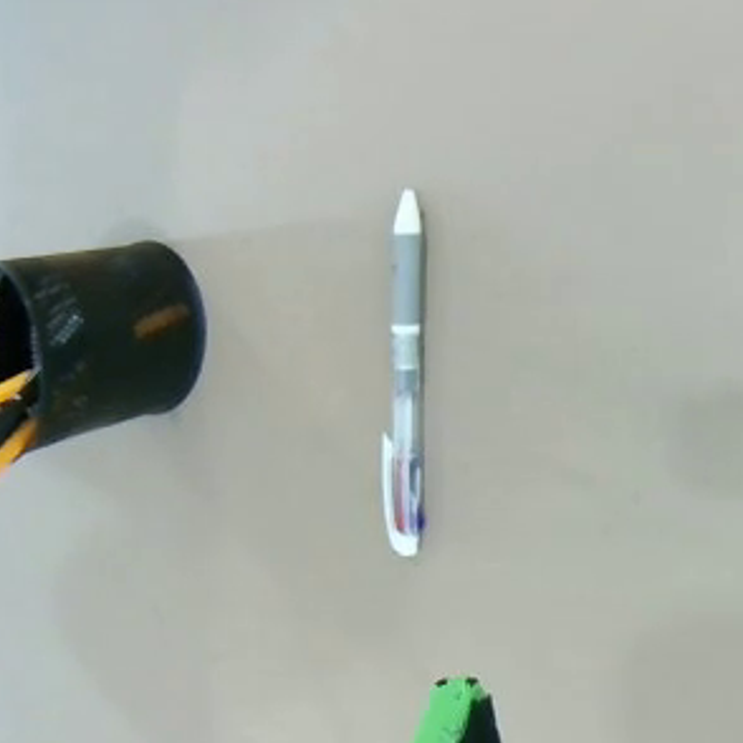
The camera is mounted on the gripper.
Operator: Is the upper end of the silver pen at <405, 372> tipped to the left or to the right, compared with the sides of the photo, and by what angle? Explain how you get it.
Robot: Ends: upper <413, 190>; lower <404, 554>
Result: Right by 2 degrees
